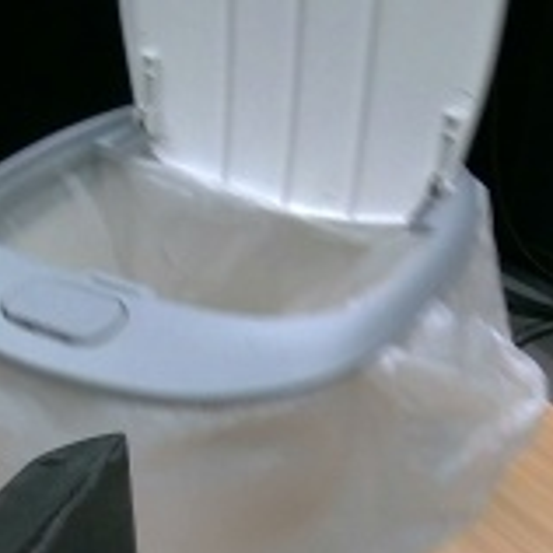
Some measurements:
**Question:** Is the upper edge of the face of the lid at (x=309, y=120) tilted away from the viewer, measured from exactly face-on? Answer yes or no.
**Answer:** No.

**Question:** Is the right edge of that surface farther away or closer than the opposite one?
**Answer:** Closer.

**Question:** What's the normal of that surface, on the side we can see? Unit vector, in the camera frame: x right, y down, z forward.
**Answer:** [-0.44, 0.40, -0.80]

